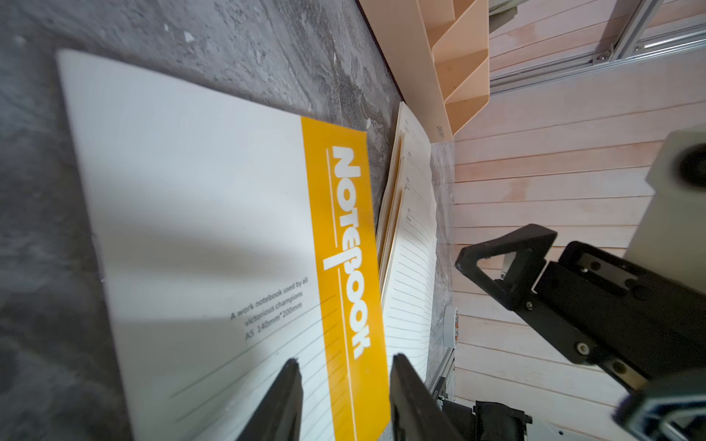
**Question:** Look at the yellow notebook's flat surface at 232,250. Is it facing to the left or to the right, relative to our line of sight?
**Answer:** Right.

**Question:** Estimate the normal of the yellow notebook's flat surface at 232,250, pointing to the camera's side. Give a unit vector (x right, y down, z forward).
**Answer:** [0.85, -0.02, -0.53]

